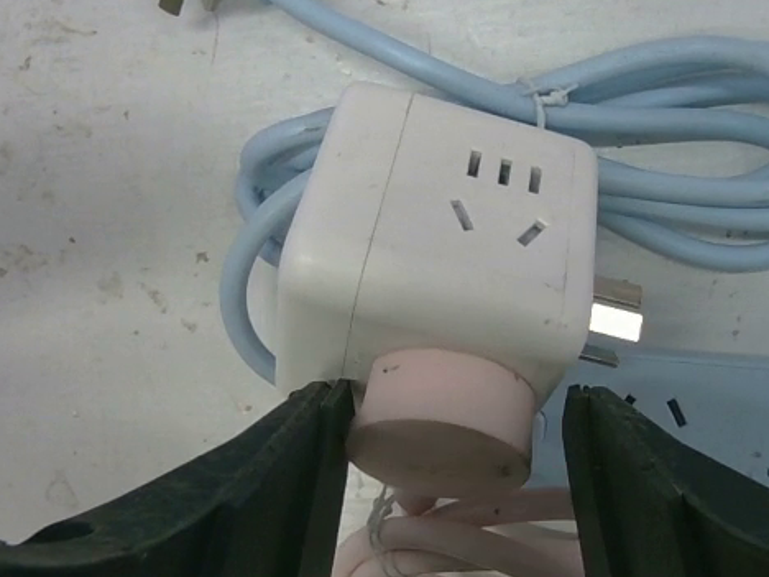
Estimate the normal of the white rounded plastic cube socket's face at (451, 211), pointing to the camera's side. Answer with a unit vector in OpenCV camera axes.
[0.10, -0.55, -0.83]

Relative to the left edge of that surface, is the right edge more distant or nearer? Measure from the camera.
more distant

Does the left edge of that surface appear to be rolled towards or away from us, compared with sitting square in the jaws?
towards

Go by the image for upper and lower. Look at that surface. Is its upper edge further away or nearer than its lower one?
further away

